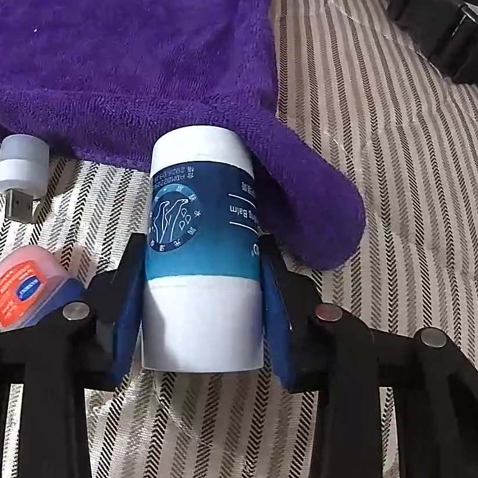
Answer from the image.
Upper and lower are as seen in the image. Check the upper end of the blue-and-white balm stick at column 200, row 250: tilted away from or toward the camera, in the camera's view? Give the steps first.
Ends: upper column 202, row 125; lower column 198, row 373
Axis, lower to upper (right, down, forward): x=-0.02, y=-0.96, z=0.27
Result: Away.
